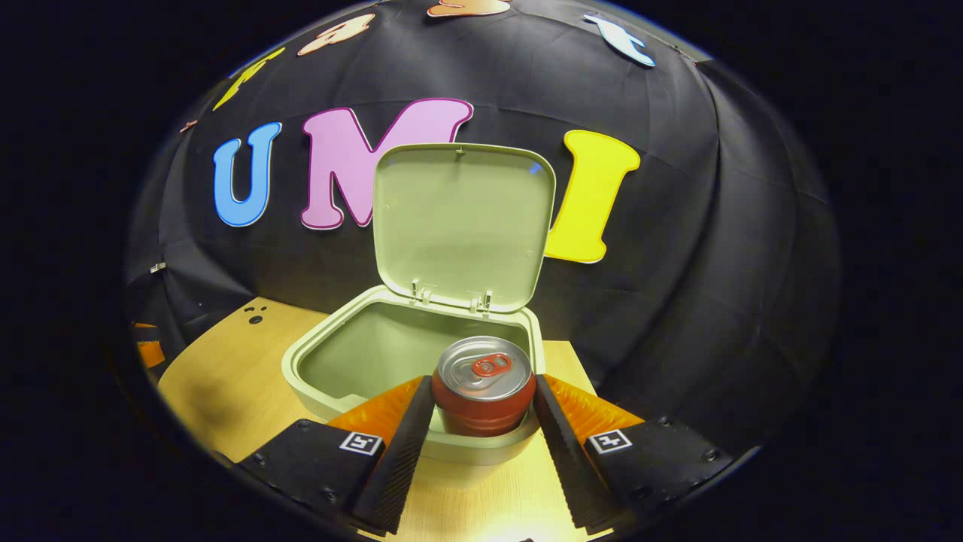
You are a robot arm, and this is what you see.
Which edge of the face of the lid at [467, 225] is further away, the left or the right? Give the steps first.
Normal (right, down, forward): [-0.21, 0.38, -0.90]
Result: the left edge
